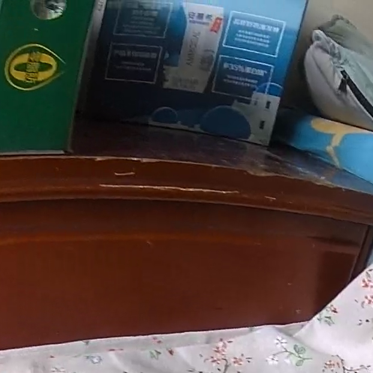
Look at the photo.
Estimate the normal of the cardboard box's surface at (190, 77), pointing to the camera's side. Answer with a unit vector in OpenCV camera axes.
(-0.12, 0.20, -0.97)
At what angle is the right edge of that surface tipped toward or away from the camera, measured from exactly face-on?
7° toward the camera
